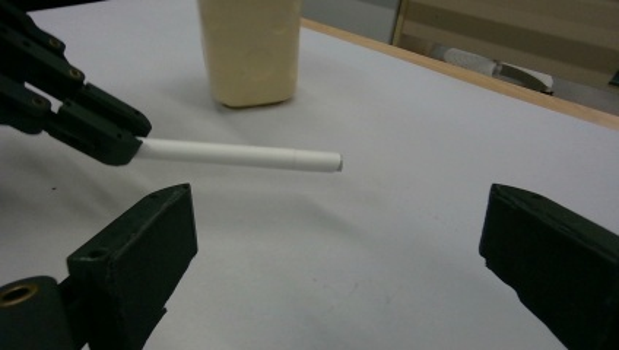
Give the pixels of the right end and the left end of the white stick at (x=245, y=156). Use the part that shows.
(x=342, y=163) and (x=136, y=147)
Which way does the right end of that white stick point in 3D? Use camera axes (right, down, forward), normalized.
x=1.00, y=0.08, z=0.05
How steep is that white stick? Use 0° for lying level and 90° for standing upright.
2°
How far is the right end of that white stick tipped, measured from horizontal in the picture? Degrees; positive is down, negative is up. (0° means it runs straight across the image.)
5
